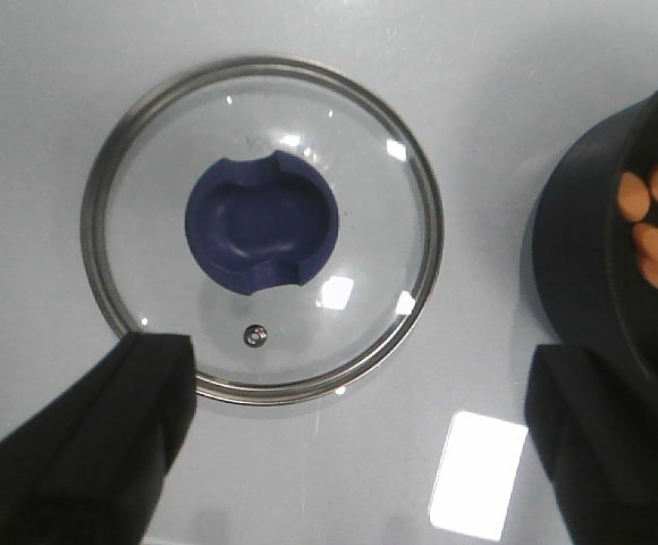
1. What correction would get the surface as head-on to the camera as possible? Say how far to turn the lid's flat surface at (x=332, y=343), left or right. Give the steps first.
Normal (right, down, forward): x=0.03, y=0.00, z=-1.00
Result: Turn it left by 2°
